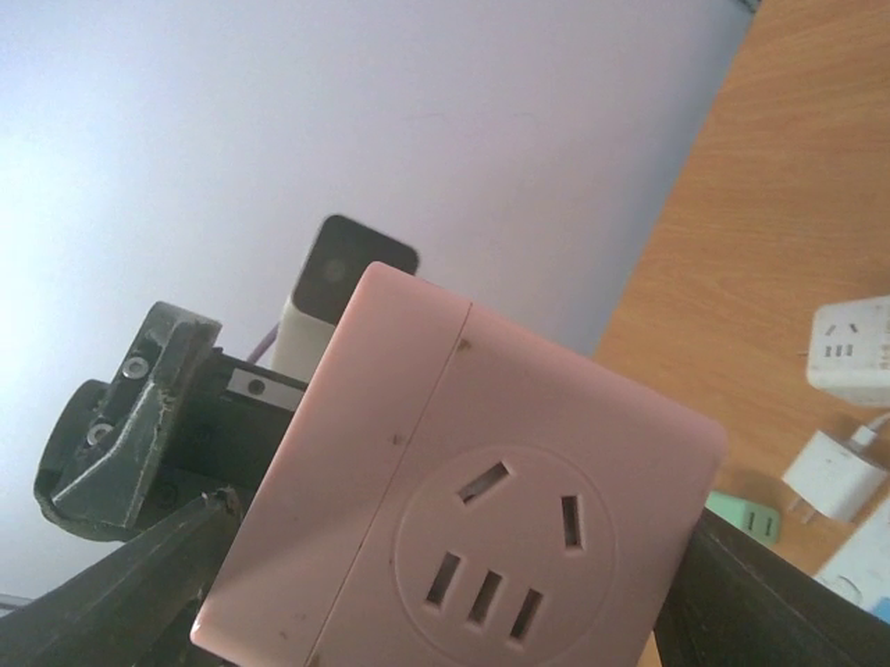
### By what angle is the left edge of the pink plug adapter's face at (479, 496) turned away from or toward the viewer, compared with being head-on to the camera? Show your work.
Normal (right, down, forward): x=0.07, y=-0.08, z=-0.99
Result: 7 degrees toward the viewer.

